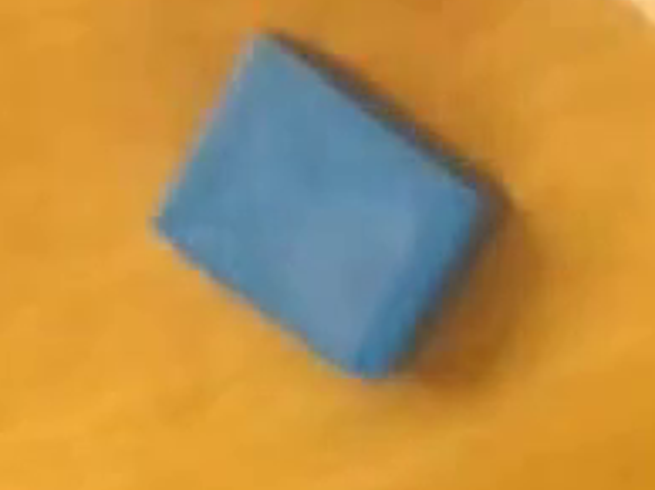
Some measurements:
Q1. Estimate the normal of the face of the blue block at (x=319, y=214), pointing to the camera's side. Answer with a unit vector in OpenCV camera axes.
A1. (-0.19, -0.02, -0.98)

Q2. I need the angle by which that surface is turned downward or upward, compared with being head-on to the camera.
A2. Upward by 2 degrees

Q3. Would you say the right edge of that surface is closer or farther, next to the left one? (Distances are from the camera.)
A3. Closer

